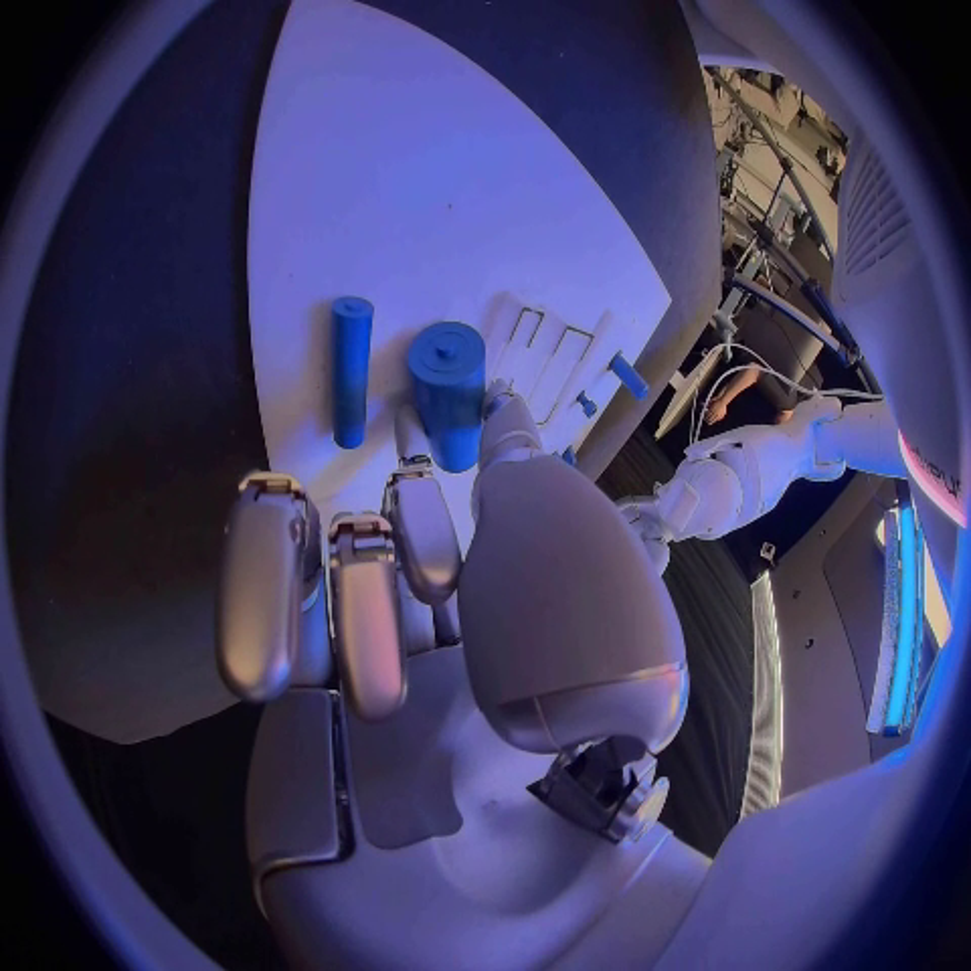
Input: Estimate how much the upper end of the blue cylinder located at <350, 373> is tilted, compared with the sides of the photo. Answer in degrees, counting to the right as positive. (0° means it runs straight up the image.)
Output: 1
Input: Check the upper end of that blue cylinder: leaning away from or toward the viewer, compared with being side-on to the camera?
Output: Toward the viewer.
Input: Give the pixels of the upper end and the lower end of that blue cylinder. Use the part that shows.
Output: <353, 296> and <350, 448>
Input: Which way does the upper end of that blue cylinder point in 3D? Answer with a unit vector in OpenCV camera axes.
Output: (0.33, -0.63, -0.70)
